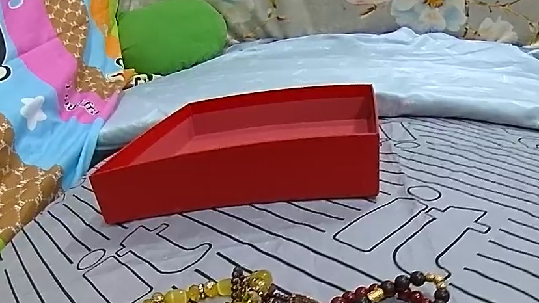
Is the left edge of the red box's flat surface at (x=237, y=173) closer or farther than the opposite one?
farther
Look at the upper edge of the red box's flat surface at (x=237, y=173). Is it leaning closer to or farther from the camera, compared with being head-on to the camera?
closer
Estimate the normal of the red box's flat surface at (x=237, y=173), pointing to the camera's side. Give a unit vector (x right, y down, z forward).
[-0.18, 0.37, -0.91]
